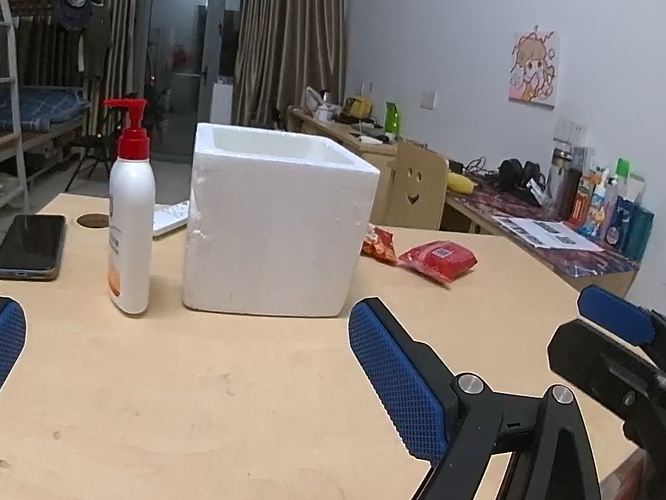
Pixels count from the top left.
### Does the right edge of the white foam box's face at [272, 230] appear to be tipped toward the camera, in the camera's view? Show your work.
Normal (right, down, forward): [0.30, 0.45, -0.84]
Result: No.

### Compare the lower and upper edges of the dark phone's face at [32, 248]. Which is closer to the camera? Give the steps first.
Normal (right, down, forward): [0.21, -0.89, -0.40]
Result: The lower edge.

